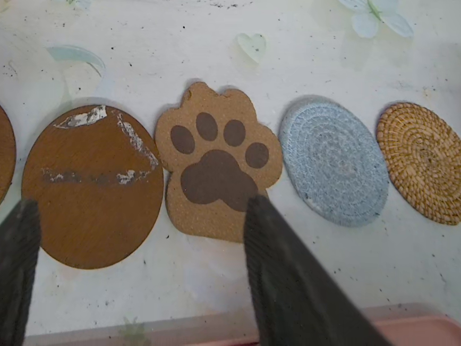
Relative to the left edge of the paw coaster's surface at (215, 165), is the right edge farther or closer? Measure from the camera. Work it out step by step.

Normal (right, down, forward): x=0.41, y=-0.17, z=-0.90
Result: Farther

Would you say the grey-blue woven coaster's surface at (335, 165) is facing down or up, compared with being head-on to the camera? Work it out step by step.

Normal (right, down, forward): x=0.41, y=-0.17, z=-0.90
Result: Up

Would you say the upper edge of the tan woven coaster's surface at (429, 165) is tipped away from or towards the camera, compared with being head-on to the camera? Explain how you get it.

Normal (right, down, forward): x=0.42, y=-0.18, z=-0.89
Result: Away from the camera

